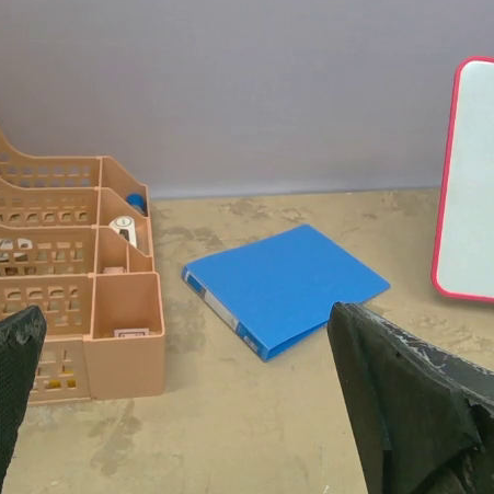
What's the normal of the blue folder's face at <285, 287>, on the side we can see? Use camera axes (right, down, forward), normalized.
x=0.17, y=-0.80, z=-0.58

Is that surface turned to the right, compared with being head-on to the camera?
Yes.

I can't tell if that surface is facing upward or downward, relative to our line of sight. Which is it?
Up.

